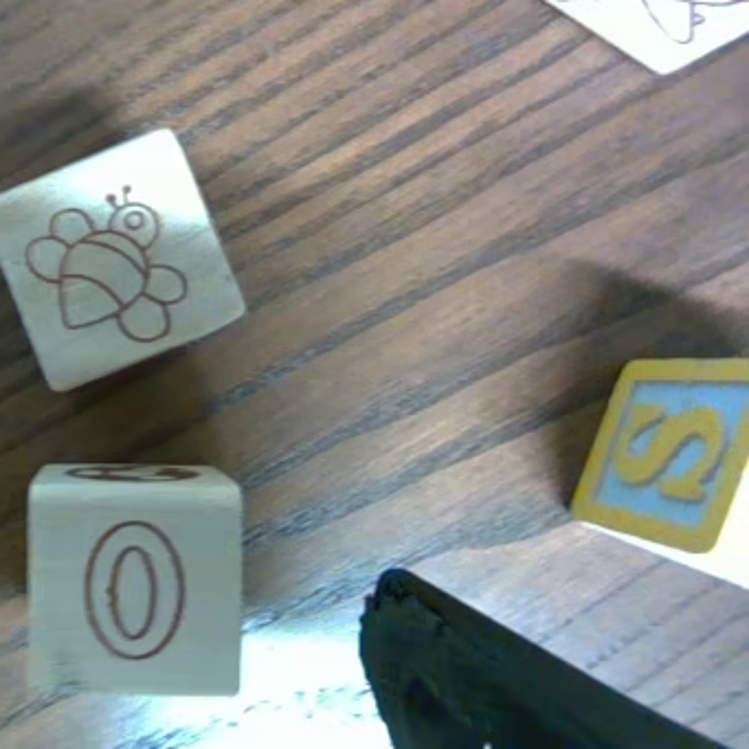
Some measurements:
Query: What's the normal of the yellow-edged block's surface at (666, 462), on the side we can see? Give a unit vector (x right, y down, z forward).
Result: (-0.87, -0.34, -0.34)
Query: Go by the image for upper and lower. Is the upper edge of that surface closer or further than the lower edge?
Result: Further.
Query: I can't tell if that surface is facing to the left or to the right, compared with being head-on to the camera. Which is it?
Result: Left.
